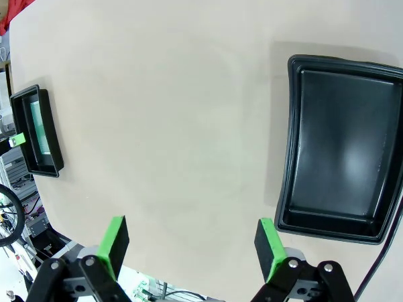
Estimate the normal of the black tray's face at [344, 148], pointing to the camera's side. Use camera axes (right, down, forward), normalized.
[-0.40, 0.33, -0.86]
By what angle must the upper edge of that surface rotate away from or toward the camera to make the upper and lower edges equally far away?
turn it away from the camera by 18 degrees
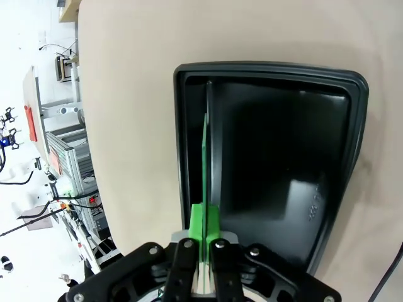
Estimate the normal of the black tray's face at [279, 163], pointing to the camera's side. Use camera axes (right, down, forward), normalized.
[-0.67, 0.27, -0.69]
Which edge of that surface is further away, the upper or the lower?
lower
